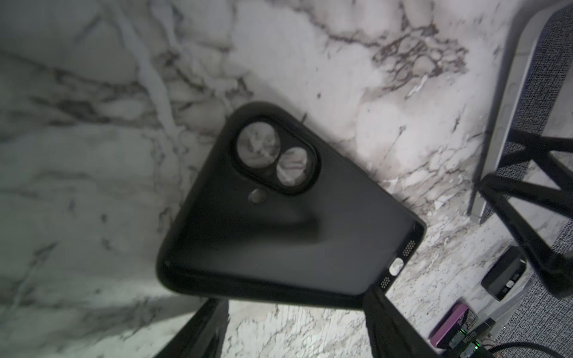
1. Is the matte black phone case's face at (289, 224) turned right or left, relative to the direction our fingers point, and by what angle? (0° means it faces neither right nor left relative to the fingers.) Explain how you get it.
Normal (right, down, forward): x=0.37, y=0.36, z=-0.85
Fingers: x=0.02, y=-0.43, z=0.90
Result: right by 23°
